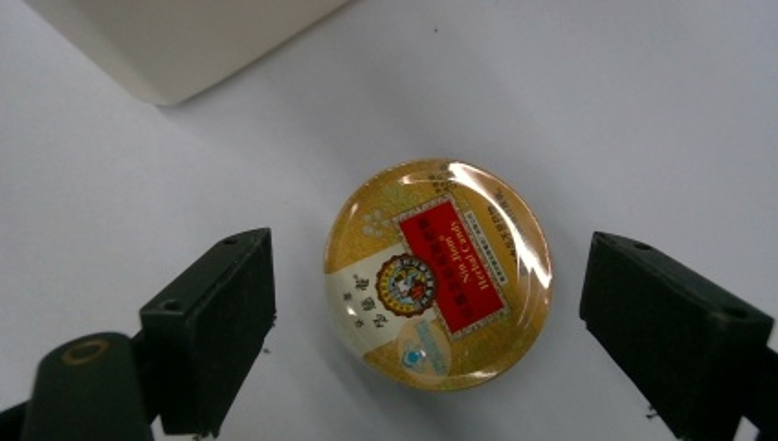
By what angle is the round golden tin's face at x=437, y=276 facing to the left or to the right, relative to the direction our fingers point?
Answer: To the right by 4°.
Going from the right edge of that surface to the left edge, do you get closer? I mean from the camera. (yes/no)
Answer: Yes.
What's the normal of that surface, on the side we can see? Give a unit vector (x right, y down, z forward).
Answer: [0.07, -0.21, -0.97]
